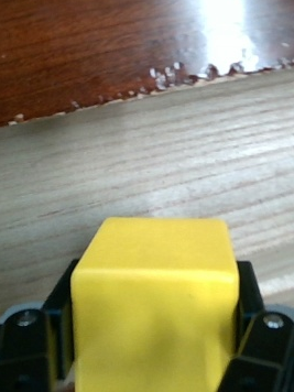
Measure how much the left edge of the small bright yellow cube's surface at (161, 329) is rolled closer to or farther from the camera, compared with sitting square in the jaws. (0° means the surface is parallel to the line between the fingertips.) Closer by 2°.
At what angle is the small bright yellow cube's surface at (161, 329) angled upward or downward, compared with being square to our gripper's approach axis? 0°.
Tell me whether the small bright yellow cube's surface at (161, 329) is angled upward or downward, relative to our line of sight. Down.
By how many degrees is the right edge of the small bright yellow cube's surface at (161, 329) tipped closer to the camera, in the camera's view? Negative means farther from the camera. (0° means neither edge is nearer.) 1
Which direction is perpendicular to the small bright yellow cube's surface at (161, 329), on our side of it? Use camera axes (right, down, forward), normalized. (-0.06, 0.27, -0.96)
